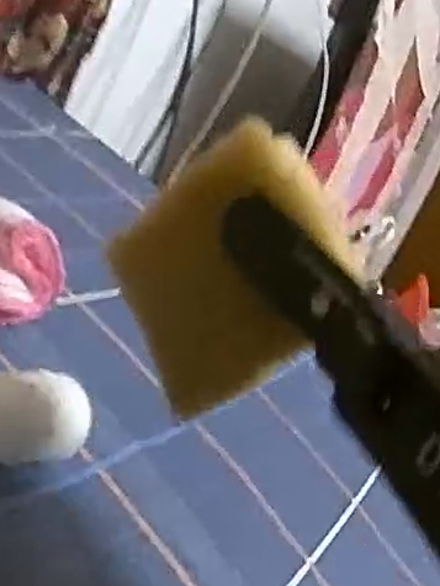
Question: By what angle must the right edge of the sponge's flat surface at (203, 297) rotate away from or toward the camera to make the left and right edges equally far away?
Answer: Turn it 22° away from the camera

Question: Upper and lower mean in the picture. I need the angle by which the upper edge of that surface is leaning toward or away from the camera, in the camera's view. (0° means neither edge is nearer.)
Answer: 4° toward

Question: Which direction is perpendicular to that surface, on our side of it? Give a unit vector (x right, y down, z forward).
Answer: [-0.36, 0.06, -0.93]

